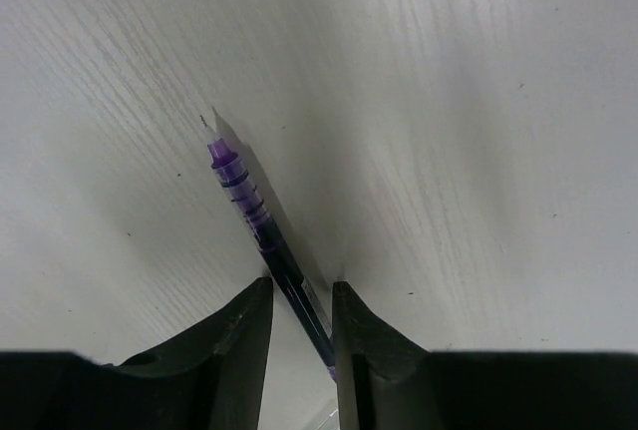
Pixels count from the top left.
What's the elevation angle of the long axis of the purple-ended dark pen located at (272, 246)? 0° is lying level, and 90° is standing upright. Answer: 1°.
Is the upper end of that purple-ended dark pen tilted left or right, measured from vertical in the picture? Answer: Left.
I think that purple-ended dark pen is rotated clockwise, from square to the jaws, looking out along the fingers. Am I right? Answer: No.
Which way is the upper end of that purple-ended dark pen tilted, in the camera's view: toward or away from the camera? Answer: Toward.
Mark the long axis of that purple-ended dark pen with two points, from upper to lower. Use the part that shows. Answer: (200, 116) and (343, 372)
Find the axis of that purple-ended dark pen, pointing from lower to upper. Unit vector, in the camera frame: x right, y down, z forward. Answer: x=-0.37, y=-0.81, z=-0.46
